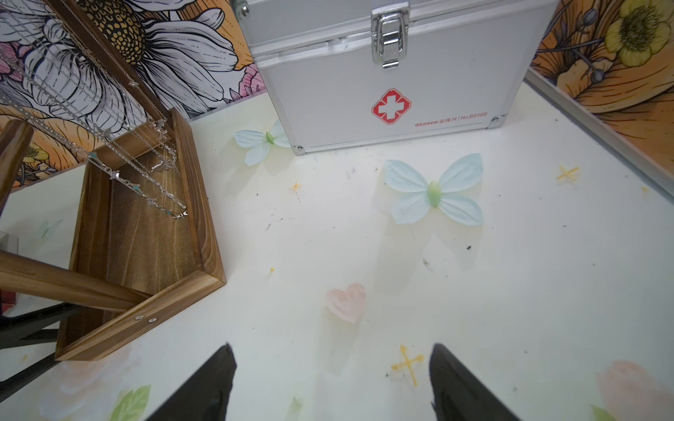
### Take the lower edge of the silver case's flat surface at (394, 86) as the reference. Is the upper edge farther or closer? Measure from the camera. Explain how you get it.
Normal (right, down, forward): [-0.04, 0.86, -0.51]
Result: Closer.

